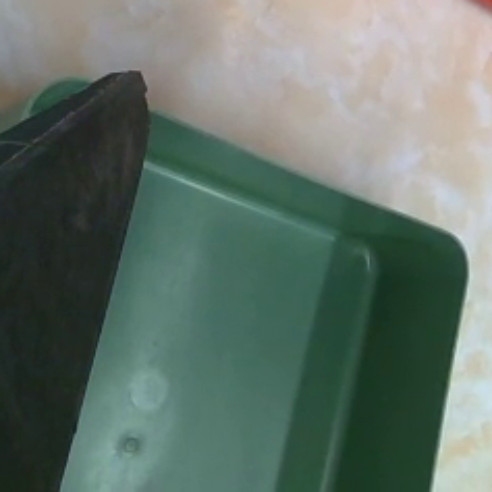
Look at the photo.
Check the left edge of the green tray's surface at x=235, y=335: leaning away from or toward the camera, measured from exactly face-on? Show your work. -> Normal (right, down, forward): x=0.50, y=0.01, z=-0.87
Result: Toward.
